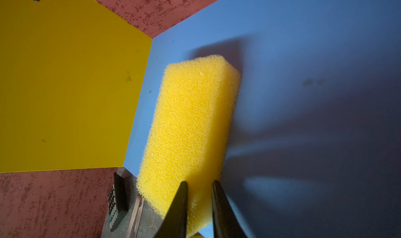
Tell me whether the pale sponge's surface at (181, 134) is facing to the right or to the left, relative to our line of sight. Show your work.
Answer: Normal (right, down, forward): x=-0.58, y=-0.17, z=-0.80
Result: to the left
